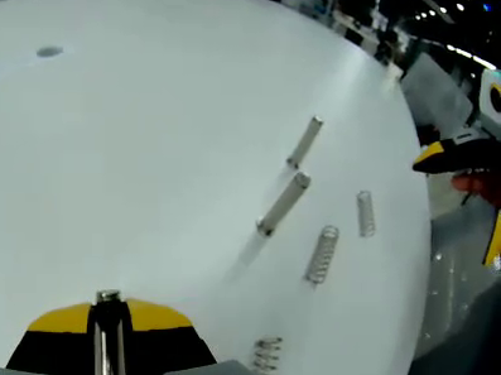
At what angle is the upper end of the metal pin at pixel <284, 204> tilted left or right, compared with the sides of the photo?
Right by 39 degrees.
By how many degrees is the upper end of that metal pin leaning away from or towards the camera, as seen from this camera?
Towards by 41 degrees.
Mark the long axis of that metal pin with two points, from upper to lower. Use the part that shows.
<306, 174> and <260, 232>
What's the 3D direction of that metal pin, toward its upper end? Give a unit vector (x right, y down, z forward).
(0.41, -0.62, -0.66)
